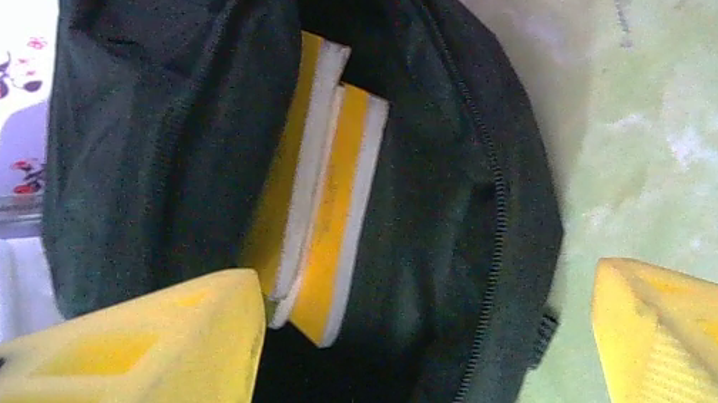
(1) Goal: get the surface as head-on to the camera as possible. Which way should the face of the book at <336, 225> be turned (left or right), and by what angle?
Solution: Turn it 9° right
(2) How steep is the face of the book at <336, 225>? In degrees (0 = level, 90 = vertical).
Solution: 42°
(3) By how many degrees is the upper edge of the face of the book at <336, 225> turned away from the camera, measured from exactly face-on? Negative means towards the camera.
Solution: -15
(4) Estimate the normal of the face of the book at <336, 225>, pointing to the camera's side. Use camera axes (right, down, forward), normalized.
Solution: [-0.12, 0.22, -0.97]
